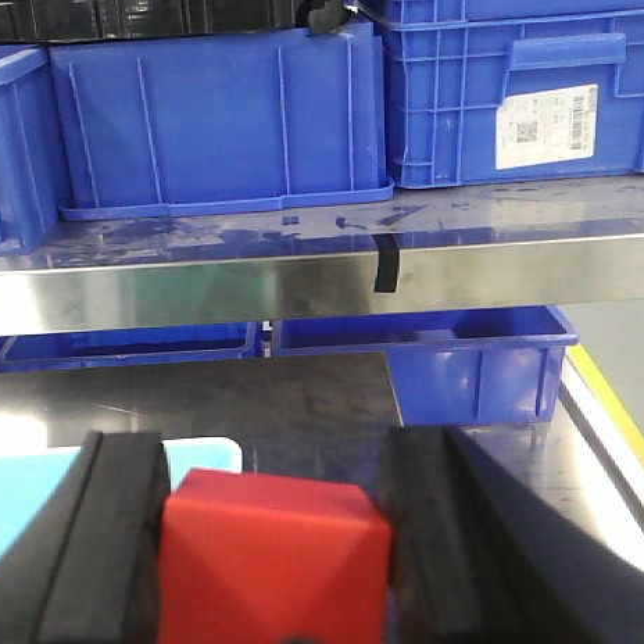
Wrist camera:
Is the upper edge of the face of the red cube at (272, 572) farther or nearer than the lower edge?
nearer

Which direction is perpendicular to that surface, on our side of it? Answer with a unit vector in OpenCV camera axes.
[0.09, 0.17, -0.98]

